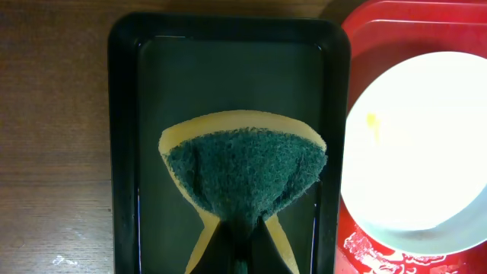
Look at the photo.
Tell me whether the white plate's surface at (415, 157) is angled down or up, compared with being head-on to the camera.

down

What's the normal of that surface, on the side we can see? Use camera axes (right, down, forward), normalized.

[0.02, 0.12, -0.99]

